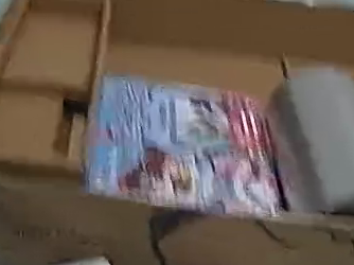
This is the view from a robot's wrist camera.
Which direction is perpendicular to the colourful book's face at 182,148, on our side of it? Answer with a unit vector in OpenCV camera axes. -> [0.17, -0.84, -0.52]
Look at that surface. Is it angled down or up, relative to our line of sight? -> Up
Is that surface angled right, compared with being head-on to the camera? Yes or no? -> Yes
